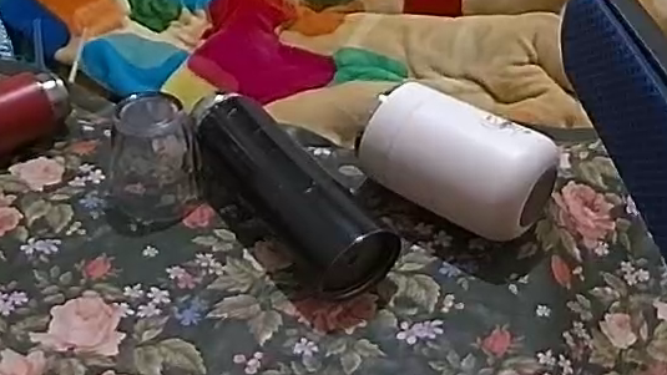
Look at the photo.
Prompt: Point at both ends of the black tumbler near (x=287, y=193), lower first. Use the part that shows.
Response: (x=375, y=283) and (x=203, y=100)

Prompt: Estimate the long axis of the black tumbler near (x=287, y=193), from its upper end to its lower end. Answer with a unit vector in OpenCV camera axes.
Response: x=0.56, y=0.57, z=-0.60

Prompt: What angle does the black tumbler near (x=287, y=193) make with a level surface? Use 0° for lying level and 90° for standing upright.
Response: 0 degrees.

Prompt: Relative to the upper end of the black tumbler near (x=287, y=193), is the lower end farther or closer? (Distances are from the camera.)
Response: Closer.

